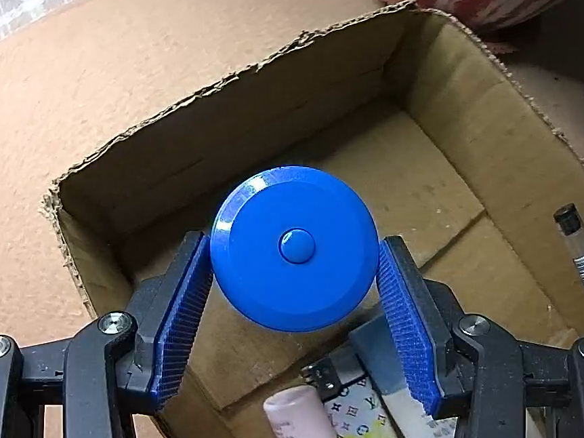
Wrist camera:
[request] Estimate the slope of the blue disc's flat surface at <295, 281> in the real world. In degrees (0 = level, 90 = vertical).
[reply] 10 deg.
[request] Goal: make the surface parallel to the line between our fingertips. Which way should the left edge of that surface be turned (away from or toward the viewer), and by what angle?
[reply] Turn it away from the viewer by 4 deg.
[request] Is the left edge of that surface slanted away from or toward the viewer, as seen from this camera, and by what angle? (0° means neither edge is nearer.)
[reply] Toward the viewer by 5 deg.
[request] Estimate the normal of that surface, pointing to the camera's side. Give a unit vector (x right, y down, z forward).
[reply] [0.08, -0.14, -0.99]
